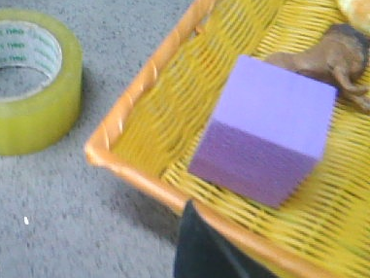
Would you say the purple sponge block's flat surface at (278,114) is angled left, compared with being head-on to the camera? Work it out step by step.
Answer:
Normal (right, down, forward): [0.22, -0.57, -0.79]
Result: No
